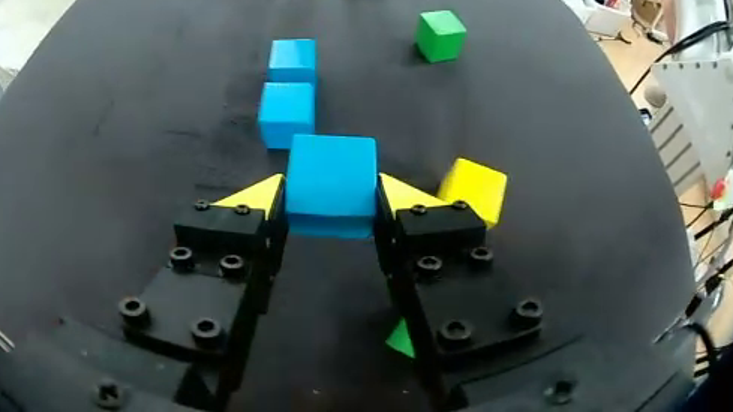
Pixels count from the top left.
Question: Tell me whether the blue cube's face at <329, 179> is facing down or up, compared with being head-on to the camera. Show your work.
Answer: Normal (right, down, forward): [0.10, -0.37, -0.92]
Result: up

